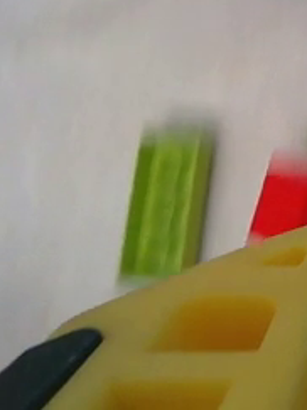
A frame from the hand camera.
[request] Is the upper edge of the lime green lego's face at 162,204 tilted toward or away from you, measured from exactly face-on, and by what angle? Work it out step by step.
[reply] Normal (right, down, forward): [-0.59, 0.01, -0.81]
Result: Toward me by 1°.
